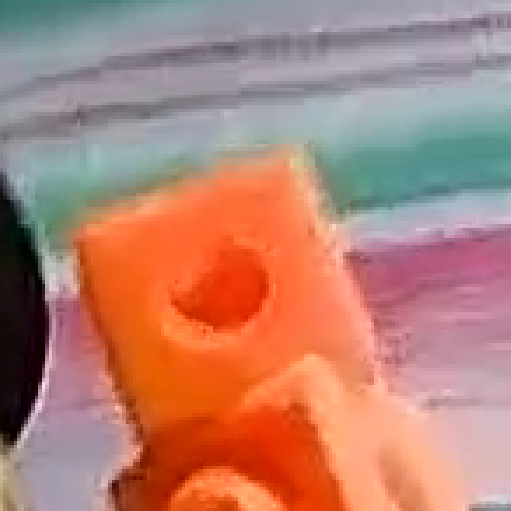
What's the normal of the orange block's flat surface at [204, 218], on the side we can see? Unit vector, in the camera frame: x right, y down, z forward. [-0.16, -0.49, -0.86]
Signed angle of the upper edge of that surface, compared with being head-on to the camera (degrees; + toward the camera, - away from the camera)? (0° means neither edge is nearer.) -31
